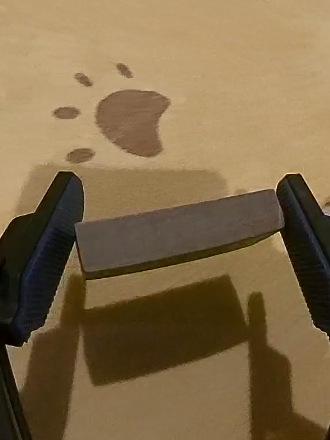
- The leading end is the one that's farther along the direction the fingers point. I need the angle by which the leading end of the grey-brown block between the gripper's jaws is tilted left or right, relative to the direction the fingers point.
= Right by 73°
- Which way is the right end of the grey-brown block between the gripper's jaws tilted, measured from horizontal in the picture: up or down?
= Up
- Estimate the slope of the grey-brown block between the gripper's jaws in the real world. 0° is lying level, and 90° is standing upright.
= 1°
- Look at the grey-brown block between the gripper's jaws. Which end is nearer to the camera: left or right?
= Left
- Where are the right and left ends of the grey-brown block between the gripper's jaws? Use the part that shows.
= (281, 208) and (77, 255)
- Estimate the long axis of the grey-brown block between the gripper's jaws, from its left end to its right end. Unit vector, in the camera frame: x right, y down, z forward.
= (0.96, -0.21, 0.18)
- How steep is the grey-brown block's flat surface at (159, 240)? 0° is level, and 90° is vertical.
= 13°
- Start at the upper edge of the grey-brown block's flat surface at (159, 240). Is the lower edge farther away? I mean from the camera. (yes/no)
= No
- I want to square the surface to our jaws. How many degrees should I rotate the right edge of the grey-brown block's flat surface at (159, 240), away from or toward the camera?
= Turn it toward the camera by 8°
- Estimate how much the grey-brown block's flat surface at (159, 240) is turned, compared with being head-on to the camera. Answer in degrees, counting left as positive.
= -6
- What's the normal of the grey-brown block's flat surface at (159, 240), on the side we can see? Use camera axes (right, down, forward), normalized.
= (0.12, -0.22, -0.97)
